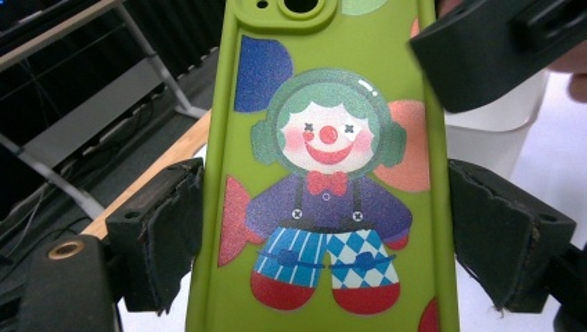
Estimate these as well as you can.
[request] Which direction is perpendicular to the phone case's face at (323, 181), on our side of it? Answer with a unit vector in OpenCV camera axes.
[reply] [-0.04, -0.25, -0.97]
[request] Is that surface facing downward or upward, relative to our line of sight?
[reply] up
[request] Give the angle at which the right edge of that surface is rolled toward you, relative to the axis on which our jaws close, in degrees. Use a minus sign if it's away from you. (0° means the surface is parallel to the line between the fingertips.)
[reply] 2
